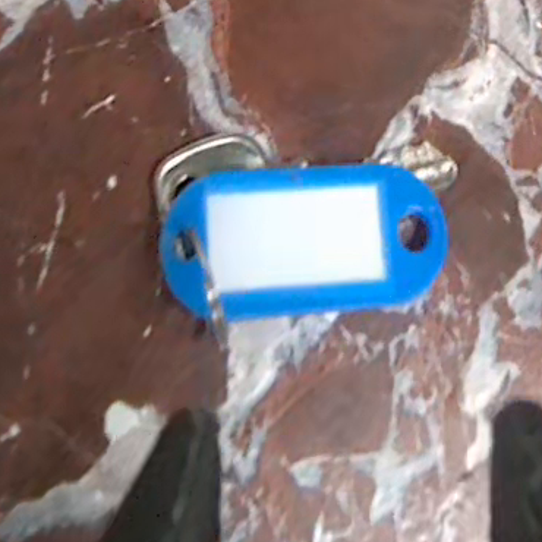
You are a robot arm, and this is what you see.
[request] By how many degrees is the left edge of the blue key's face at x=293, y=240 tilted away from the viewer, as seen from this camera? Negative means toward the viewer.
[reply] -12
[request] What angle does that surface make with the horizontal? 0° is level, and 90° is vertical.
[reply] 2 degrees
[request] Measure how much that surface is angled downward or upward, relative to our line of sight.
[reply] 5 degrees upward
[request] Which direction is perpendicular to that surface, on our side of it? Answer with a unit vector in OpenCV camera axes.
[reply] x=0.19, y=-0.06, z=-0.98
